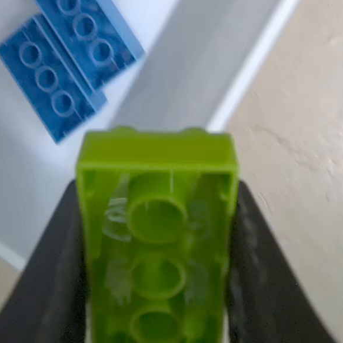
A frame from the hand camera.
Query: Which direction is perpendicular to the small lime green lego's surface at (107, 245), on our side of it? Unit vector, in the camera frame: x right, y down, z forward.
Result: x=0.01, y=0.58, z=-0.81
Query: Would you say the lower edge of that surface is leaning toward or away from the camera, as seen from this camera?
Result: away
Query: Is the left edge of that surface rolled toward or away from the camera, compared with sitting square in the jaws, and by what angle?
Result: 1 degree away
